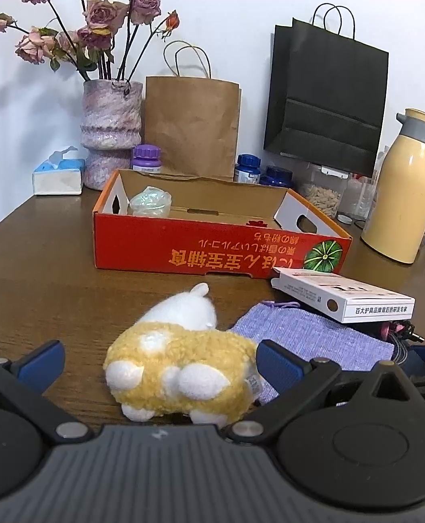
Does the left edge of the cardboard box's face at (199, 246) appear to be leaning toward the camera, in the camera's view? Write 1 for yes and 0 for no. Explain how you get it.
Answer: Normal (right, down, forward): (0.17, 0.54, -0.82)
Result: 1
